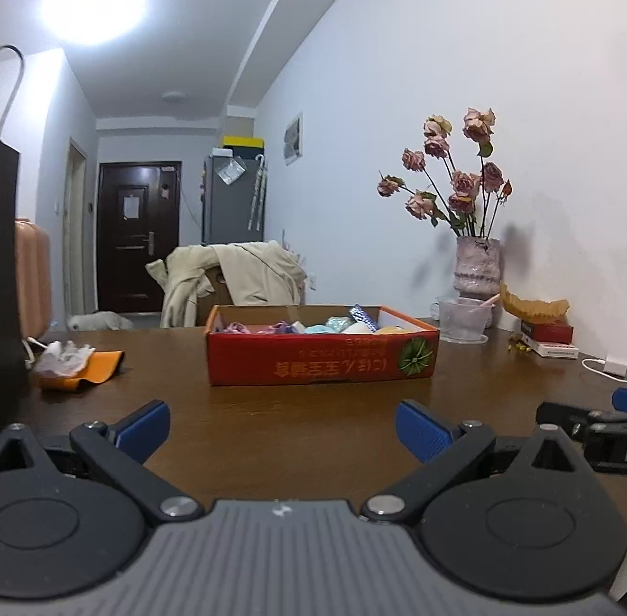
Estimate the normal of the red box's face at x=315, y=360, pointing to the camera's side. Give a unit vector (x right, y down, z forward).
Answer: (0.21, 0.21, -0.96)
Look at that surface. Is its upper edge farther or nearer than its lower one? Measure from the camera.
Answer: Nearer
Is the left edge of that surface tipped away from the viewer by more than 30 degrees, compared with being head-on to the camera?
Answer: Nope
